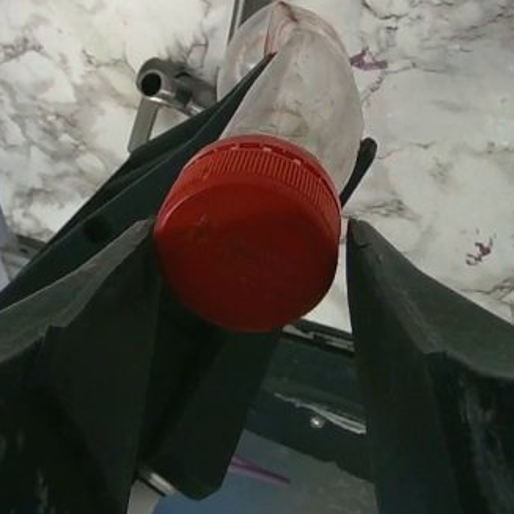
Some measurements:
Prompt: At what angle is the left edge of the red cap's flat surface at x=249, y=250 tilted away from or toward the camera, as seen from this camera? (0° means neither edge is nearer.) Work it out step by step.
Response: Normal (right, down, forward): x=-0.16, y=0.51, z=-0.85
Result: away from the camera by 11°

